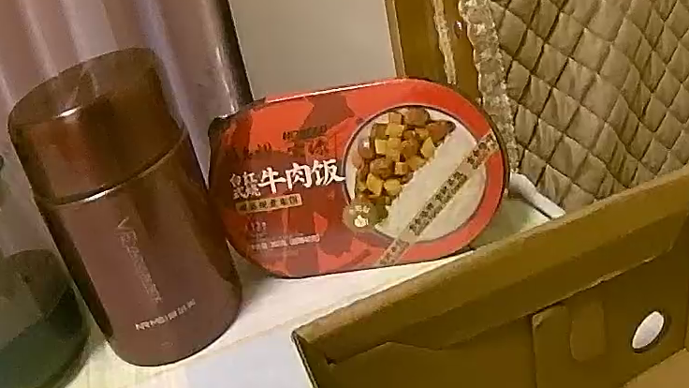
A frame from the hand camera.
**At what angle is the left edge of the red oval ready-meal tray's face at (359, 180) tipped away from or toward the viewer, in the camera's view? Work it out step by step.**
Normal (right, down, forward): x=-0.15, y=0.28, z=-0.95
Result: Away from the viewer by 8 degrees.

